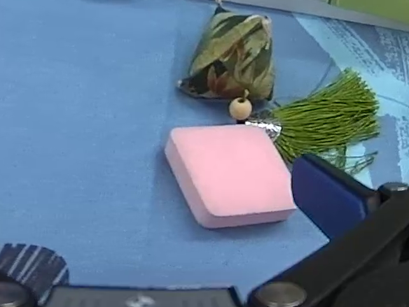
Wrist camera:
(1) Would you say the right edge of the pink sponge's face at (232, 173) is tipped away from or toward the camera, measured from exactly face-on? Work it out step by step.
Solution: Normal (right, down, forward): (0.25, -0.43, -0.87)
Result: away from the camera
